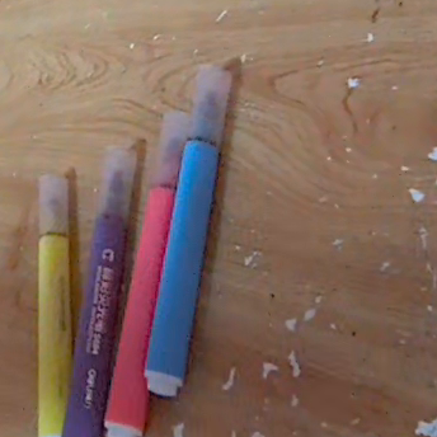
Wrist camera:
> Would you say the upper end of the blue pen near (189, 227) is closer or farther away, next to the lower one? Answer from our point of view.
Farther away.
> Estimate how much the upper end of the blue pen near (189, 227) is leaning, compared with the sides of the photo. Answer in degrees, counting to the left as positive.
-10
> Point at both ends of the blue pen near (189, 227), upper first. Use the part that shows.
(216, 66) and (160, 396)
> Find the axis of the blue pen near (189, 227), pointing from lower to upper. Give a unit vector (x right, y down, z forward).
[0.17, -0.93, 0.34]
